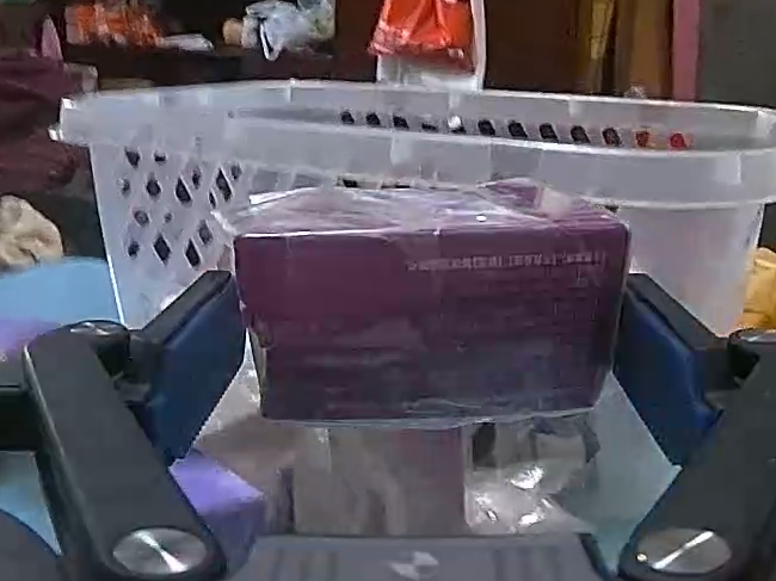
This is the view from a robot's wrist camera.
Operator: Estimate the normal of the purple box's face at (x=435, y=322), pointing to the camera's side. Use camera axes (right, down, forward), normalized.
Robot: (0.01, 0.35, -0.94)
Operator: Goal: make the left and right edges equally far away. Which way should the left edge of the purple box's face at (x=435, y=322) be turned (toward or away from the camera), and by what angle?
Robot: Turn it 4 degrees away from the camera.
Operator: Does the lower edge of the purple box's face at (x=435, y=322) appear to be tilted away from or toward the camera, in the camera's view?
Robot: Away.
